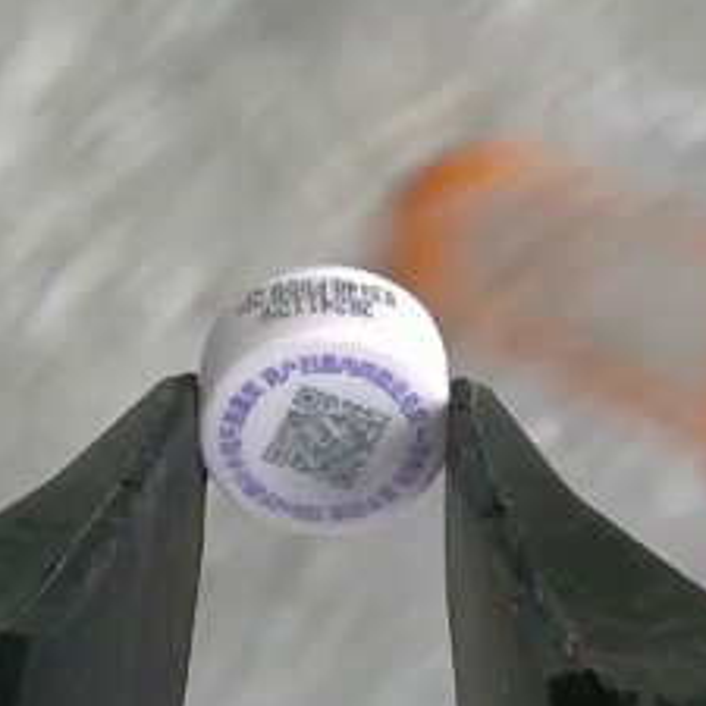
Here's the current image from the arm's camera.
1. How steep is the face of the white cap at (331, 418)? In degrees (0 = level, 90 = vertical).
36°
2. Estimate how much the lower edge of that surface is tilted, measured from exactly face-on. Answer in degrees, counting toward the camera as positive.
-36
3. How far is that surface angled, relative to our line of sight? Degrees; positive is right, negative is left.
-1
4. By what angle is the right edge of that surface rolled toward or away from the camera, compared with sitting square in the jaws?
away by 1°
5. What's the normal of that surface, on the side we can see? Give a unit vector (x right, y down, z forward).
x=0.00, y=0.55, z=-0.84
